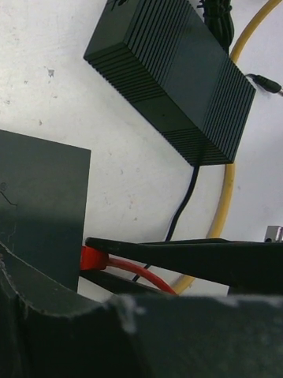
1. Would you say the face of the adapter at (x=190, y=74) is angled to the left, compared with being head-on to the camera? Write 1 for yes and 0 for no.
0
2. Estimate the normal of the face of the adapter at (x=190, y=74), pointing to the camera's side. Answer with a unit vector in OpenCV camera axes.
x=0.83, y=0.03, z=-0.56
